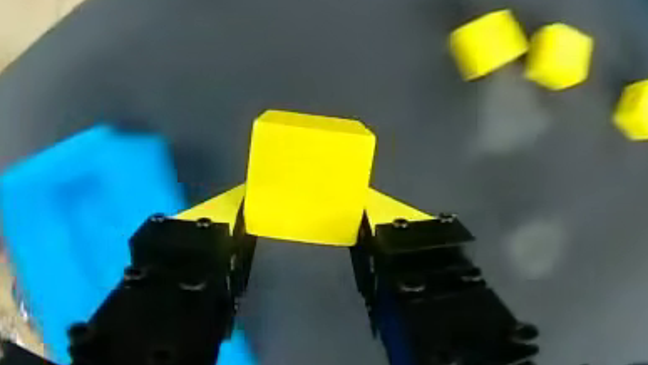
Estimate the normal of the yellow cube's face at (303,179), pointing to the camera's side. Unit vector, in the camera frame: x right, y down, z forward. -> [0.00, 0.33, -0.94]
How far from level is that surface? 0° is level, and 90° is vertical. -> 15°
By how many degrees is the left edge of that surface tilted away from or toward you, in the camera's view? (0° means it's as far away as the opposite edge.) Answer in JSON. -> {"direction": "away", "degrees": 3}
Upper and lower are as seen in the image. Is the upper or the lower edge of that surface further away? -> Lower
